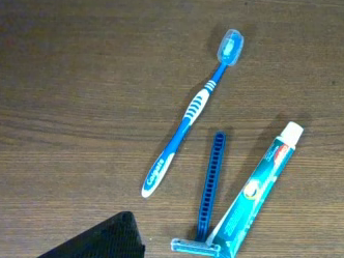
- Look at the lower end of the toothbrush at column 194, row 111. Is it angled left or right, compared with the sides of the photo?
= Left.
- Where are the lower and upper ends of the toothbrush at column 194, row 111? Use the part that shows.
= column 142, row 196 and column 242, row 33
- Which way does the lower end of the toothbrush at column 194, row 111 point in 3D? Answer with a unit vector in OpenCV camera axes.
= [-0.50, 0.87, -0.04]
